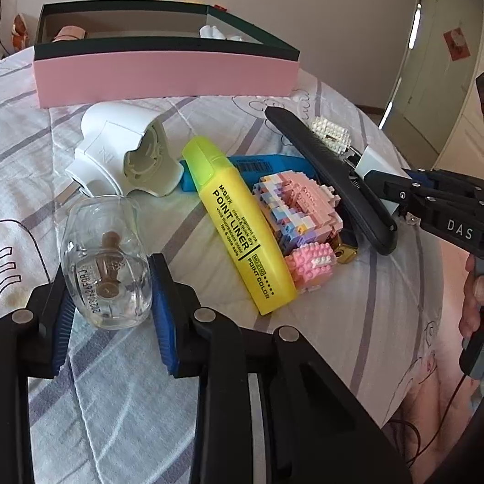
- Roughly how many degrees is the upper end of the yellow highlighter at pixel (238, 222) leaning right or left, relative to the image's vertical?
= 28 degrees left.
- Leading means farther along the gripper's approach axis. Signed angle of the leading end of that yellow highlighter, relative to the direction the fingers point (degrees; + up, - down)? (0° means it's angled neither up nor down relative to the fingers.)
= 41
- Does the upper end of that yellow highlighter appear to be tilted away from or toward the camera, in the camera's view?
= Away.
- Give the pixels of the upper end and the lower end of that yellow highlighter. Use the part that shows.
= (190, 139) and (279, 308)
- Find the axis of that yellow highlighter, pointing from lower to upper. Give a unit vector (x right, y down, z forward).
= [-0.46, -0.87, 0.19]
